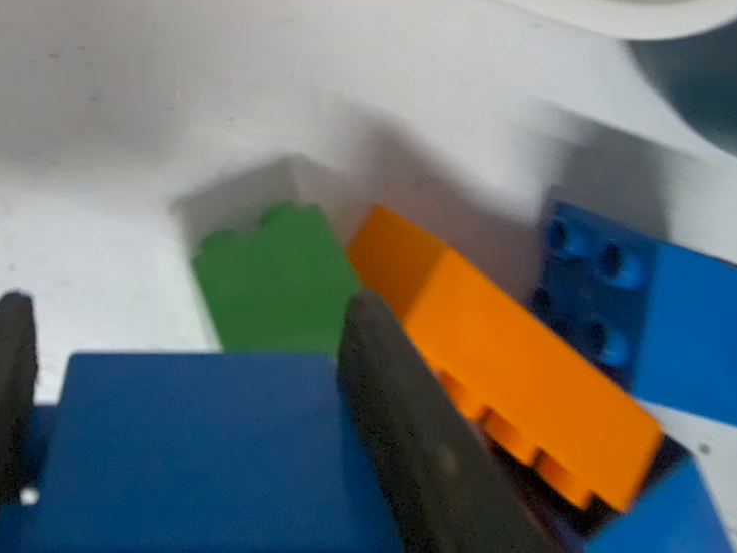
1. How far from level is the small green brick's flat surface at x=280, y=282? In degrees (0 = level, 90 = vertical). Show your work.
Normal (right, down, forward): (0.05, -0.44, -0.89)
Up: (0.43, 0.33, -0.84)
Result: 51 degrees
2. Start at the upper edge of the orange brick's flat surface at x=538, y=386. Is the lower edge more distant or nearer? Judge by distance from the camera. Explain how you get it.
Normal (right, down, forward): (0.43, 0.32, -0.84)
Result: more distant
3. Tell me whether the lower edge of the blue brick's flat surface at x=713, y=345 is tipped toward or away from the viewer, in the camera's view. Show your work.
Normal (right, down, forward): (0.44, 0.32, -0.84)
Result: away from the viewer
